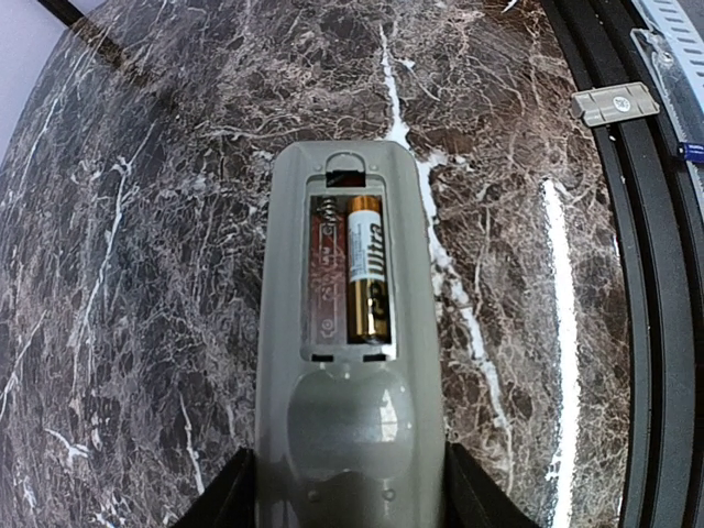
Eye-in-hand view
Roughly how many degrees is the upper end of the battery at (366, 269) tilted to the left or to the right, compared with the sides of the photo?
1 degree left.

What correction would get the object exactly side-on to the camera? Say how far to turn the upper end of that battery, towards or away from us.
Turn it 26 degrees towards us.

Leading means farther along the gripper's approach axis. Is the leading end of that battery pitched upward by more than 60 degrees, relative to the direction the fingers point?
No.

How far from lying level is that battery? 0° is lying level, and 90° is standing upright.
11 degrees.

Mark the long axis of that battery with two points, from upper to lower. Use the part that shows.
(364, 195) and (368, 343)

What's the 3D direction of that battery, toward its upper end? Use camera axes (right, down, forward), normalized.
(-0.01, -0.90, 0.44)

